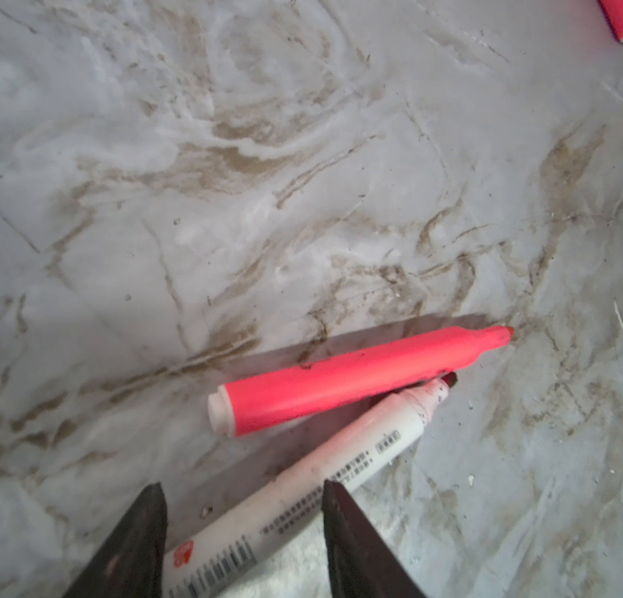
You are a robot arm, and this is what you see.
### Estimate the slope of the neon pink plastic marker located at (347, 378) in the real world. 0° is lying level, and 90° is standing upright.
1 degree.

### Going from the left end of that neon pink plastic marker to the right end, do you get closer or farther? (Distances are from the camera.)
Farther.

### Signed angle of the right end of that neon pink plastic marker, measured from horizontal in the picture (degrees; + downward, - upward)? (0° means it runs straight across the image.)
-16

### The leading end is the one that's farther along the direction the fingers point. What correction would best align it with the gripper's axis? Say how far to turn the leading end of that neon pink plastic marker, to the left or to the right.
Turn it left by 72 degrees.

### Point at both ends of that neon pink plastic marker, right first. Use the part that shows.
(513, 330) and (209, 418)

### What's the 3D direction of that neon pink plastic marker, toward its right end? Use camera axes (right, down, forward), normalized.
x=0.88, y=-0.17, z=0.45

